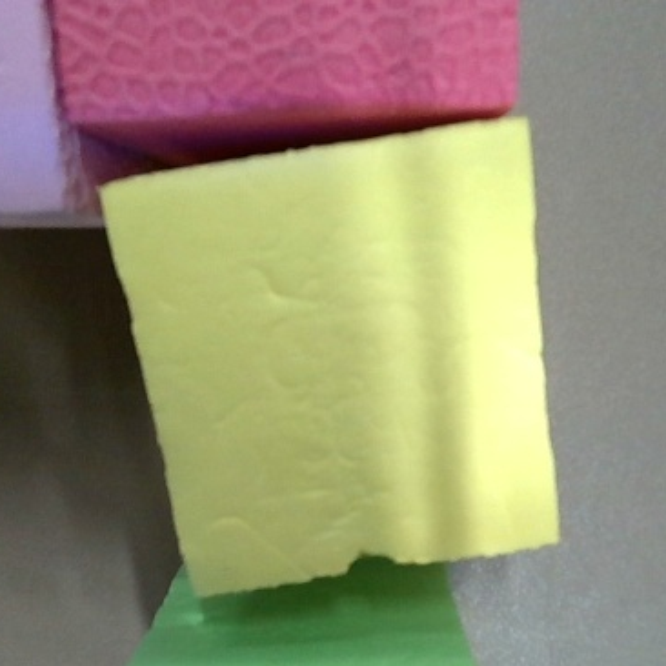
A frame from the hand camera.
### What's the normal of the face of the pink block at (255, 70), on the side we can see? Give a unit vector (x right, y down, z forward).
x=-0.06, y=0.16, z=-0.99

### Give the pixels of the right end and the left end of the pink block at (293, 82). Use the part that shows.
(517, 71) and (61, 95)

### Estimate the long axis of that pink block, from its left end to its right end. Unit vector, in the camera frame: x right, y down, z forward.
x=1.00, y=-0.03, z=-0.09

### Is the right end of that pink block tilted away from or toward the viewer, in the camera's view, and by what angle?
8 deg toward

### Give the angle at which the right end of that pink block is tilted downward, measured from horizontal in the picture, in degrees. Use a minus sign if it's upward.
-3

